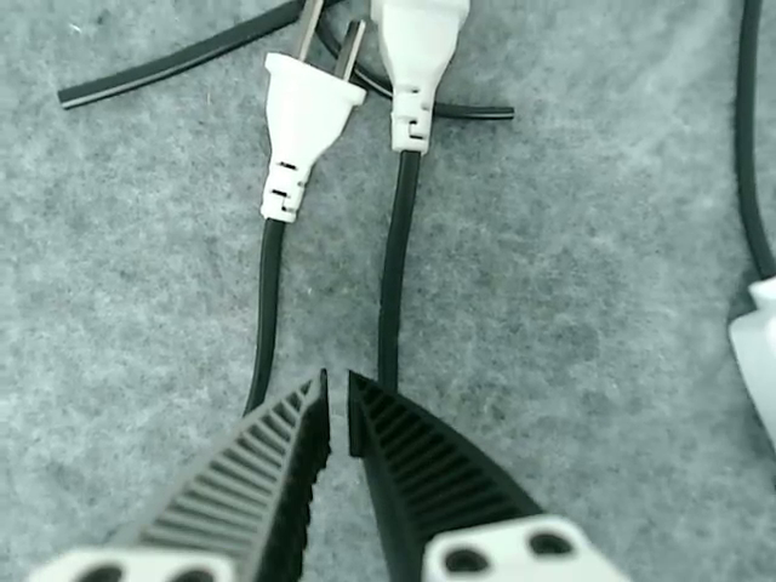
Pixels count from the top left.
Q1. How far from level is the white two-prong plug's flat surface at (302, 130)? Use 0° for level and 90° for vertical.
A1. 17 degrees.

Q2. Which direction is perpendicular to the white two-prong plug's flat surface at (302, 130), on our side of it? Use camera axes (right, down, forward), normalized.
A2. x=0.17, y=0.36, z=-0.92

